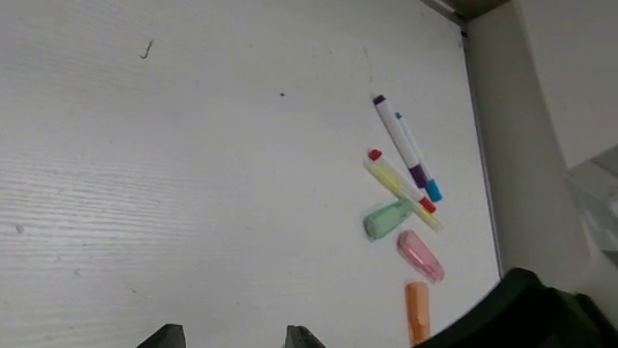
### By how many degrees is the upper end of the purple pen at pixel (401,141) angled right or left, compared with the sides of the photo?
Left by 27 degrees

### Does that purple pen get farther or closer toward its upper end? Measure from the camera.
Closer

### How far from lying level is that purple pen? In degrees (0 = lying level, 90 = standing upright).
1 degree

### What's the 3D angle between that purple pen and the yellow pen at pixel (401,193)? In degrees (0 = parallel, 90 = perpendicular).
24 degrees

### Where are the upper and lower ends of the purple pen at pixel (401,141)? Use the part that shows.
(376,93) and (425,188)

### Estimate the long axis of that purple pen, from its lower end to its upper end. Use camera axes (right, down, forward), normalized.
(-0.52, -0.82, -0.22)

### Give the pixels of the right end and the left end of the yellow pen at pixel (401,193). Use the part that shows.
(440,229) and (364,158)

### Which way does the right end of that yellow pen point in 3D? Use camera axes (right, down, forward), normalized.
(0.68, 0.55, 0.48)

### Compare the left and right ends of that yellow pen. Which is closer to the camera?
Left

